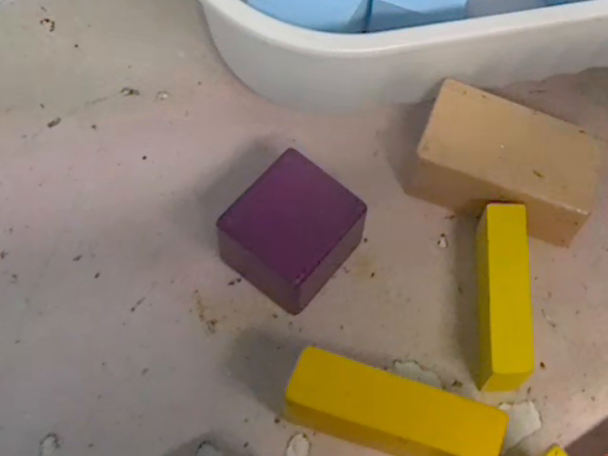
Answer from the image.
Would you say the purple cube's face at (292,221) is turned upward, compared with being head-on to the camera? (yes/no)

yes

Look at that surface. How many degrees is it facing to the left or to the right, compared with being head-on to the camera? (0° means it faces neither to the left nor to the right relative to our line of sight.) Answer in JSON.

{"direction": "right", "degrees": 1}

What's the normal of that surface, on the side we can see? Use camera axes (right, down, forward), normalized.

(0.02, -0.30, -0.95)

